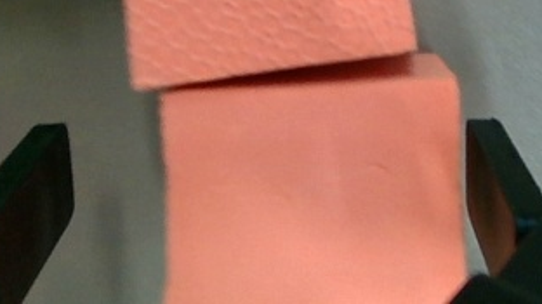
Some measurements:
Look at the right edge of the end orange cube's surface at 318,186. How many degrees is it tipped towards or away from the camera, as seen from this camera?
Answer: towards the camera by 5 degrees
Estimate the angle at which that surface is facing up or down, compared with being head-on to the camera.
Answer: down by 16 degrees
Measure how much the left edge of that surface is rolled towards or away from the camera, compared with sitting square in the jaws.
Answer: away from the camera by 5 degrees
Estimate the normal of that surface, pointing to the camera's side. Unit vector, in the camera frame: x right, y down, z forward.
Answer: [-0.14, 0.23, -0.96]
